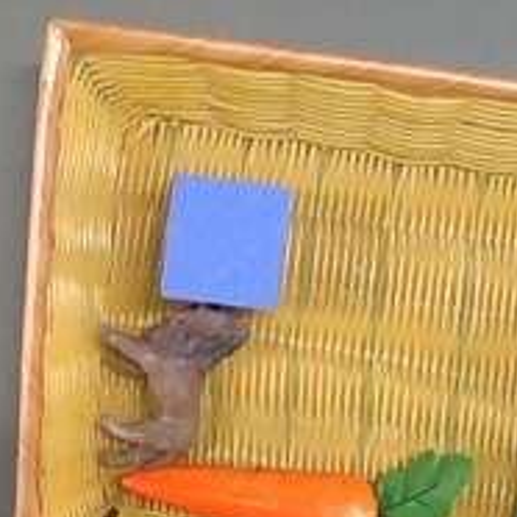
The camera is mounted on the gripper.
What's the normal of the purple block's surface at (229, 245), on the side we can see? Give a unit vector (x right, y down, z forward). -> x=-0.01, y=-0.01, z=-1.00
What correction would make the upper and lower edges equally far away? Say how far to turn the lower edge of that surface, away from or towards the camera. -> Turn it 1° away from the camera.
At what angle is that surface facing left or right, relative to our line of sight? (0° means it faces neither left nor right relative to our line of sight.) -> 2° left.
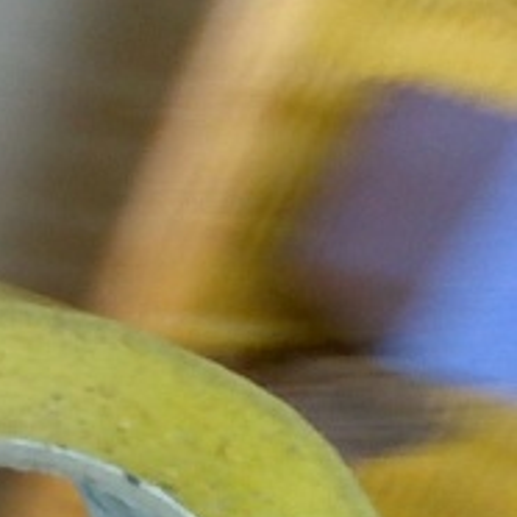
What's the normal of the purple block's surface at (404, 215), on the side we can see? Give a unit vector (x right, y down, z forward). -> x=-0.76, y=-0.30, z=-0.57
